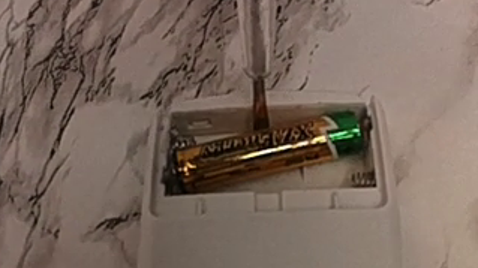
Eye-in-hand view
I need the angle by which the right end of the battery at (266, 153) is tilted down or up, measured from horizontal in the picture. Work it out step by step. Ends: right (367, 130); left (166, 179)
Result: 14 degrees up
